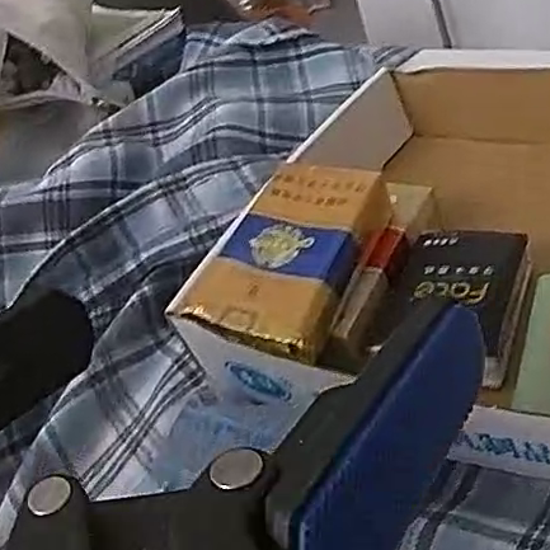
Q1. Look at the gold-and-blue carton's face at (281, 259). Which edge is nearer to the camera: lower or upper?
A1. lower

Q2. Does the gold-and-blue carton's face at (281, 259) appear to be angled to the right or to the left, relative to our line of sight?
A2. left

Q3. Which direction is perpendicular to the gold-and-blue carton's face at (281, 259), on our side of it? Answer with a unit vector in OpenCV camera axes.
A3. x=-0.35, y=-0.66, z=-0.66

